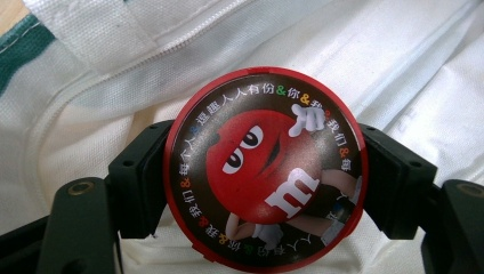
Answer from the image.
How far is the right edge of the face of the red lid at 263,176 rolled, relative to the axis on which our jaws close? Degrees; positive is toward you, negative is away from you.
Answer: 0
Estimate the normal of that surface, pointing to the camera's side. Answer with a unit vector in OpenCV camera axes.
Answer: [0.01, -0.02, -1.00]
